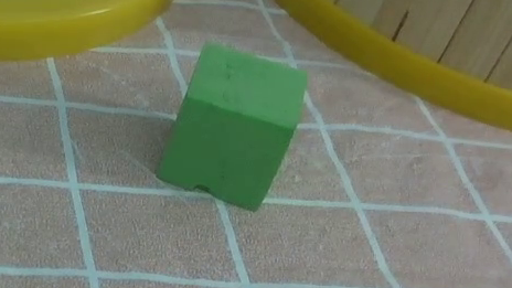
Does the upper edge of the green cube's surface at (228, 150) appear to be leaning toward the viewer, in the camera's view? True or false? true
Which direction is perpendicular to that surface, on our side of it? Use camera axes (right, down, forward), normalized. (-0.10, 0.53, -0.84)
